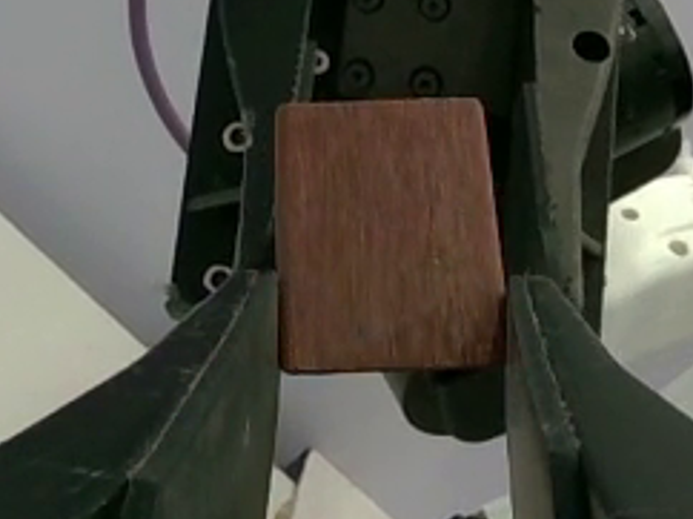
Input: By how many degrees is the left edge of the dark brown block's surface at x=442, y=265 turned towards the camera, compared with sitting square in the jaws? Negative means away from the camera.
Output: -2
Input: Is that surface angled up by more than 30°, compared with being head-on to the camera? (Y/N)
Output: N
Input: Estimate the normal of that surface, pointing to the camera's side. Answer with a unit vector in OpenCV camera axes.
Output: x=-0.10, y=-0.23, z=-0.97
